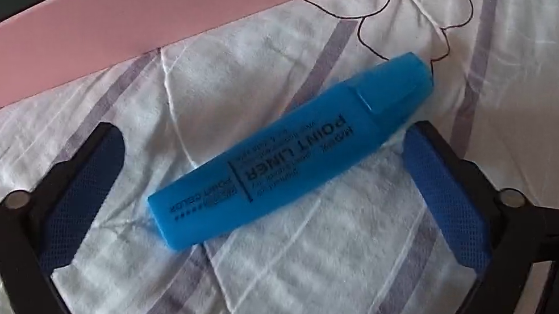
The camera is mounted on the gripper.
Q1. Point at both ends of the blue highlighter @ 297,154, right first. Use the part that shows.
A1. 427,65 and 157,227

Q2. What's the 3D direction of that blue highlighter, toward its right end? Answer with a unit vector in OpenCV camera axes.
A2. (0.86, -0.51, 0.04)

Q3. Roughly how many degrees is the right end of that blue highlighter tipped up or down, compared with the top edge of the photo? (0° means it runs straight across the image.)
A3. 31° up

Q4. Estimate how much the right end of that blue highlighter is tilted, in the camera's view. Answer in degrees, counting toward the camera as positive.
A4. -6

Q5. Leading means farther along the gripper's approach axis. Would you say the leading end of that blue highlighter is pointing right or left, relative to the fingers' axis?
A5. right

